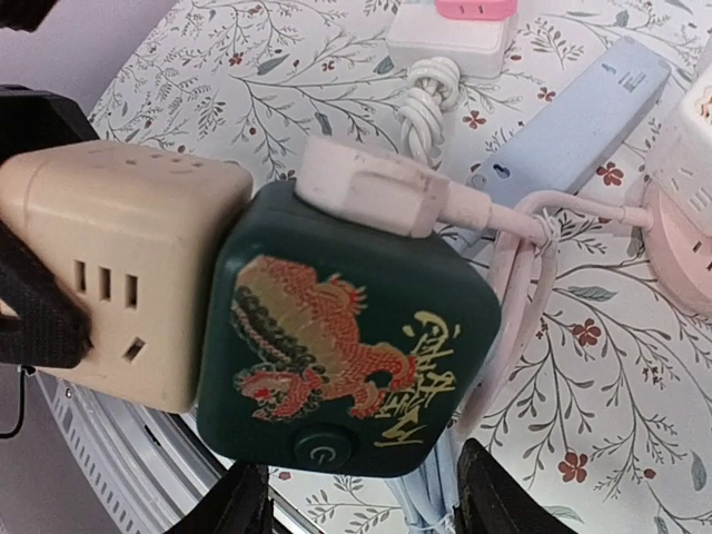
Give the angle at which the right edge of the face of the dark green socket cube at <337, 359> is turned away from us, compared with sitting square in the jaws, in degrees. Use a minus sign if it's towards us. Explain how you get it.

Normal (right, down, forward): [0.13, 0.35, -0.93]
Line between the fingertips: [1.00, -0.02, -0.01]
Result: 7

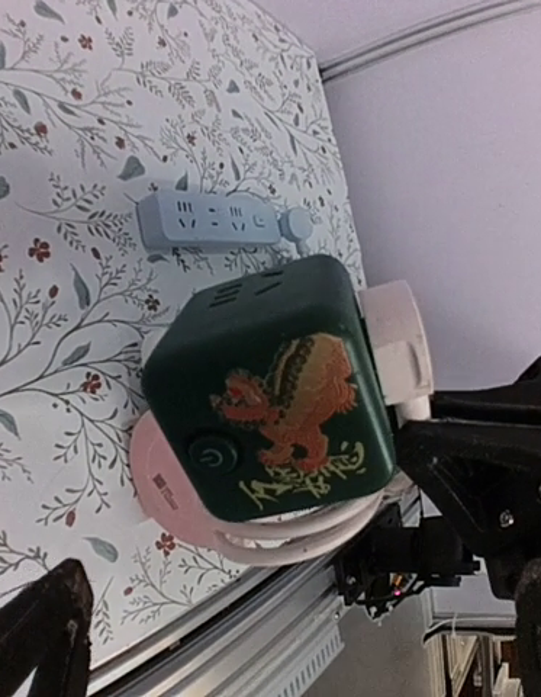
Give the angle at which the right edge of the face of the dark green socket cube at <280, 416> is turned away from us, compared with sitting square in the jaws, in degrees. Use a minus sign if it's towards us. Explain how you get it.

Normal (right, down, forward): [-0.08, 0.44, -0.90]
Line between the fingertips: [1.00, 0.00, -0.07]
Result: -1

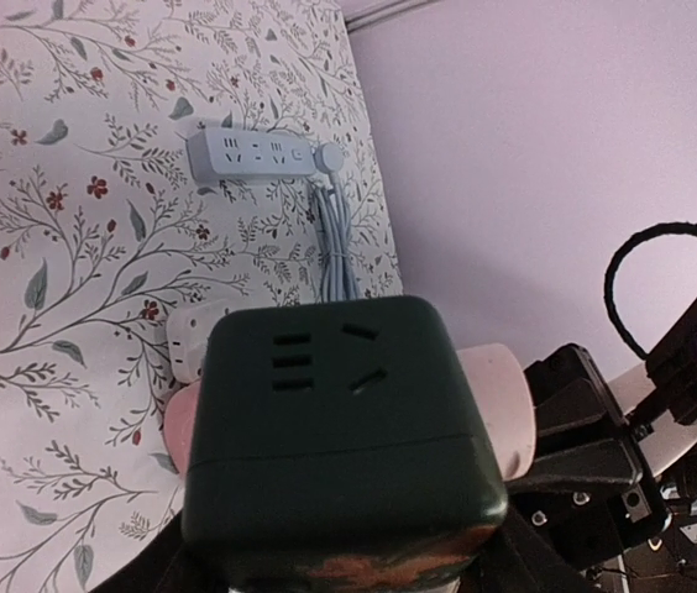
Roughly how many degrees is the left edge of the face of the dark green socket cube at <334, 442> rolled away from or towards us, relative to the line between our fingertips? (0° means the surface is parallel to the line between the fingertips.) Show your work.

Normal (right, down, forward): [-0.03, -0.77, -0.64]
Line between the fingertips: [1.00, 0.00, 0.00]
Result: 2° away

